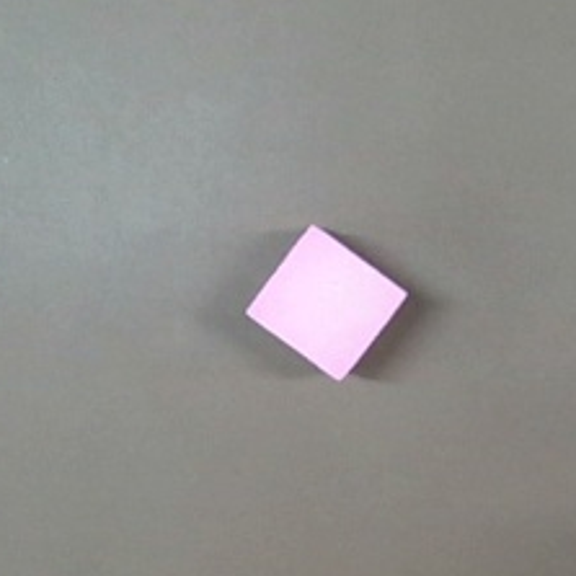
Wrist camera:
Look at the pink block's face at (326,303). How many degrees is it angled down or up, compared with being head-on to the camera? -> Down by 1°.
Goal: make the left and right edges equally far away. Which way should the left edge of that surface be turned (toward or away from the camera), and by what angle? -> Turn it toward the camera by 4°.
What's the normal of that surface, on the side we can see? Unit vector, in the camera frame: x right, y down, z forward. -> x=-0.11, y=0.00, z=-0.99
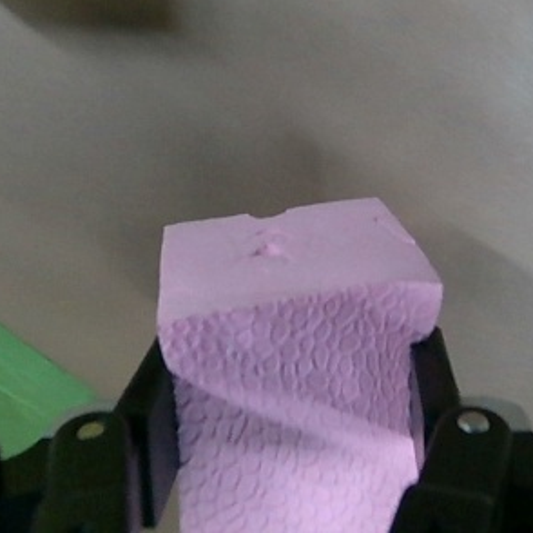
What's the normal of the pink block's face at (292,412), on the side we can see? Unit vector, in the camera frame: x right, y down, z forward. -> x=0.10, y=0.36, z=-0.93
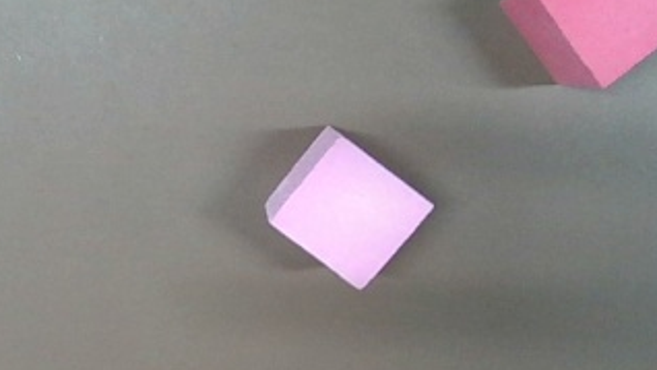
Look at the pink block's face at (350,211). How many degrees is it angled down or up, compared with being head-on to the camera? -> Down by 10°.
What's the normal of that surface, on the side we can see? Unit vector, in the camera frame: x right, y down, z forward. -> x=0.11, y=0.13, z=-0.99
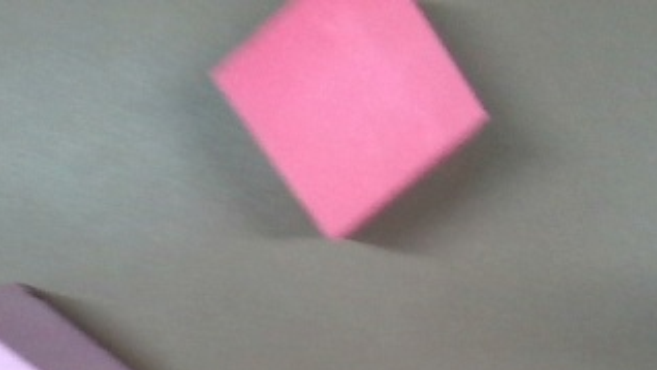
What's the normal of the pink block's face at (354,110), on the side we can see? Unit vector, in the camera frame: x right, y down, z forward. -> x=-0.11, y=-0.04, z=-0.99
